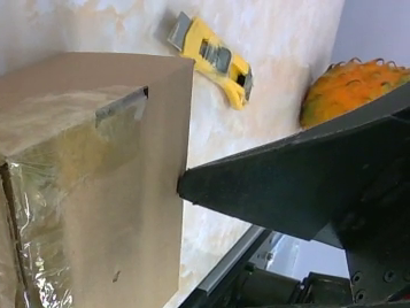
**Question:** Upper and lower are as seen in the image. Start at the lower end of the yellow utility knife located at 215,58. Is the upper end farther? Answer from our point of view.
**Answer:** No.

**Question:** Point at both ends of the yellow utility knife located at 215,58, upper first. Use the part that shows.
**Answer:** 175,18 and 253,97

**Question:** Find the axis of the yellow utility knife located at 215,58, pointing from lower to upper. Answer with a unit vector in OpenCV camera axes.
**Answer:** [-0.33, -0.17, -0.93]

